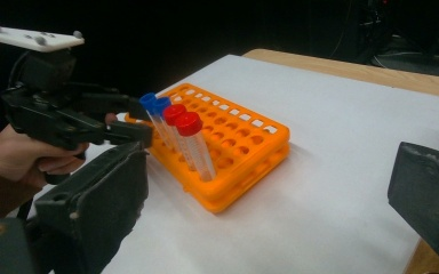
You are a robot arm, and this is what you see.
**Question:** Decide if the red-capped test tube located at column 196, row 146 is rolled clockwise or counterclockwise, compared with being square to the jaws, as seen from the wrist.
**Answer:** counterclockwise

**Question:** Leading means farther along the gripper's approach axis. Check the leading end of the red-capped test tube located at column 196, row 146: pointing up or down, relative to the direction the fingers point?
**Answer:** down

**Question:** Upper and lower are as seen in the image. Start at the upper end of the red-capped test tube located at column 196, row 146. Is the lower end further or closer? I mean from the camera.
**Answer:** further

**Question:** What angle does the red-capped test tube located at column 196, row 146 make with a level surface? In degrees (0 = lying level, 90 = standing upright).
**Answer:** 85 degrees

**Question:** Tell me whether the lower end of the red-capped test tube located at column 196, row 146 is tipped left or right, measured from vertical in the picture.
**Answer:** right

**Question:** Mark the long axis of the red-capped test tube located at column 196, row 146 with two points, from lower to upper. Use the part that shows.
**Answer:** column 209, row 180 and column 183, row 113

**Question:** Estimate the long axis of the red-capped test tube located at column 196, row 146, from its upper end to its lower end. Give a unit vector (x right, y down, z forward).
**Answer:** x=0.21, y=0.73, z=0.66

